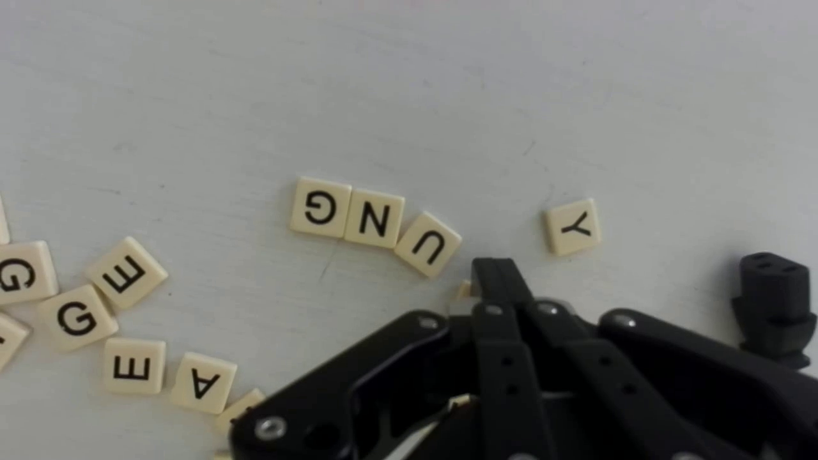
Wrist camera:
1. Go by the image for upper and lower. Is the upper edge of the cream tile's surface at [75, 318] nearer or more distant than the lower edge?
Nearer
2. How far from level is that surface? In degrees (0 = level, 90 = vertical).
1°
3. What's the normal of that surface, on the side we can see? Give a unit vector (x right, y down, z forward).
x=0.13, y=0.13, z=-0.98
